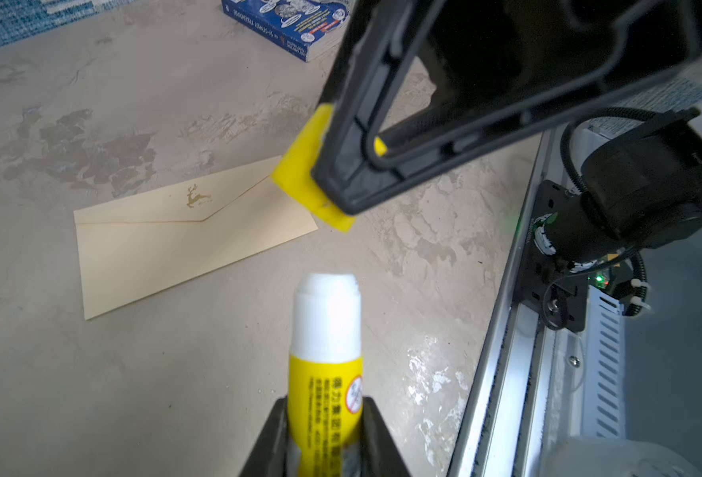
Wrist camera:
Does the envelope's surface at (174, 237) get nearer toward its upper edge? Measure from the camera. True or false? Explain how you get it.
Normal (right, down, forward): [0.22, -0.48, -0.85]
Result: false
